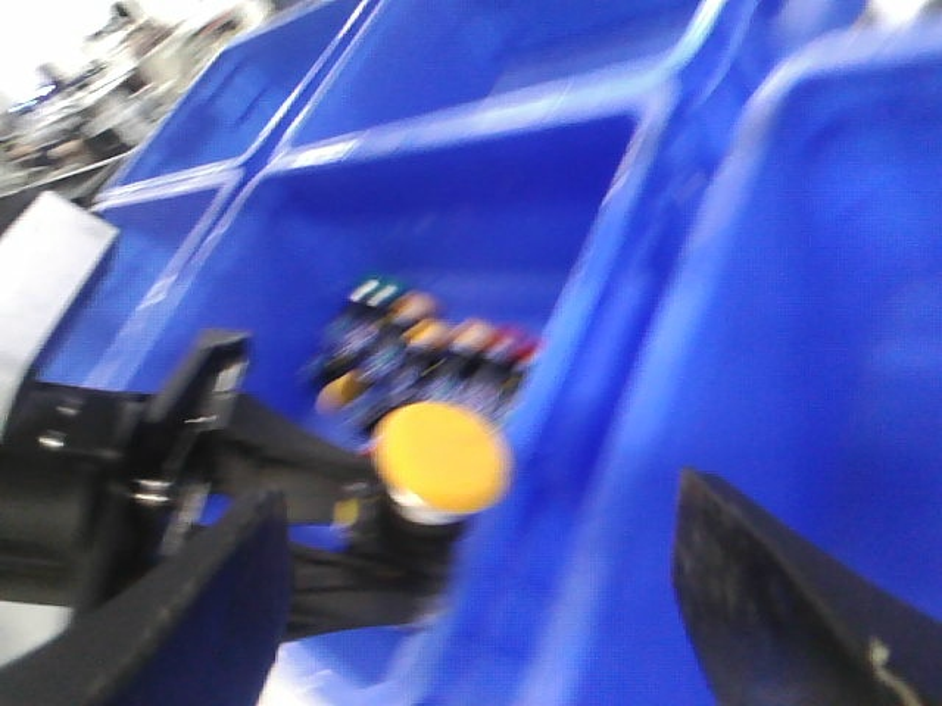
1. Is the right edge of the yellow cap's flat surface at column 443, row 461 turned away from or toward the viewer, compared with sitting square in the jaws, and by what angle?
14 degrees away from the viewer.
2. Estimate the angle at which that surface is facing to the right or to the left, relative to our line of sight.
14 degrees to the right.
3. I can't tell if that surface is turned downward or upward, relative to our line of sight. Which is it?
Upward.
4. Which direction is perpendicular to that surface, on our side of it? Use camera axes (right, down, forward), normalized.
x=0.22, y=-0.69, z=-0.69
